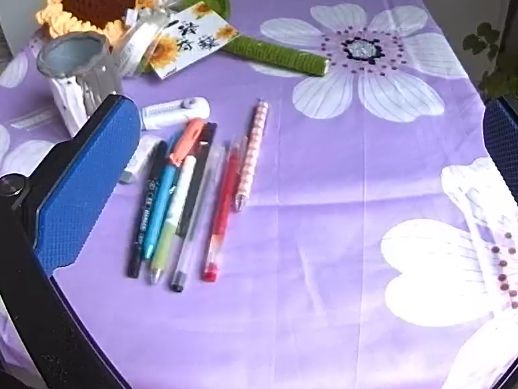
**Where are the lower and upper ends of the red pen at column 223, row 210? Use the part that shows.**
column 208, row 281 and column 238, row 138

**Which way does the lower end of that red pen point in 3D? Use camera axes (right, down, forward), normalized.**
(-0.13, 0.82, -0.56)

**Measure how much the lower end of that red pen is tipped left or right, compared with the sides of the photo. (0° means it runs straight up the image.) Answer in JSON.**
{"direction": "left", "degrees": 12}

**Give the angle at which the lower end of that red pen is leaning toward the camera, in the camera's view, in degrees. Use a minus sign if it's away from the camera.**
32

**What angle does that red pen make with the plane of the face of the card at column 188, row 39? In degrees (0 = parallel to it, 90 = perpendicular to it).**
9 degrees

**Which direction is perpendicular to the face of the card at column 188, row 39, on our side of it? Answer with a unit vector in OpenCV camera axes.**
(-0.09, -0.43, -0.90)

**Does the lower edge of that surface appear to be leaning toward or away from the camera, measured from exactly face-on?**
Toward

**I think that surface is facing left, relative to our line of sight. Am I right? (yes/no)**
Yes

